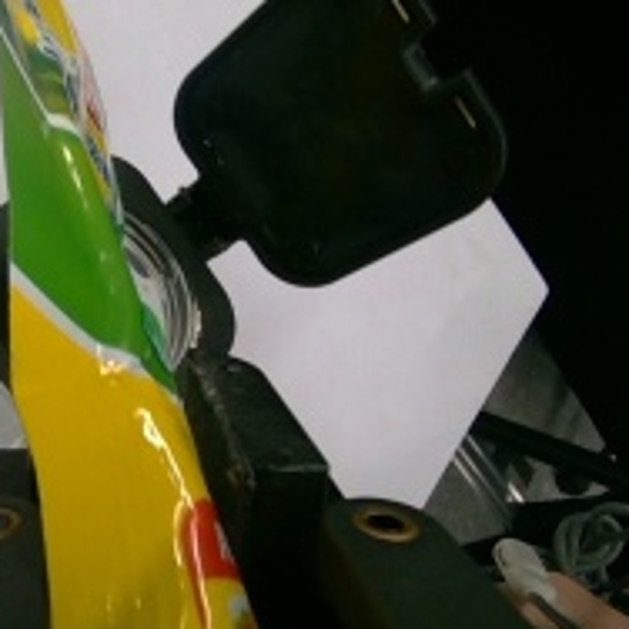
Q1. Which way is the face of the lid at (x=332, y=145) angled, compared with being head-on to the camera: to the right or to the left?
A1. to the left

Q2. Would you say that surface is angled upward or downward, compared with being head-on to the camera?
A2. downward

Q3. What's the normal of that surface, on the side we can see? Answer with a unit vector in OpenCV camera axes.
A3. (-0.37, 0.42, -0.83)

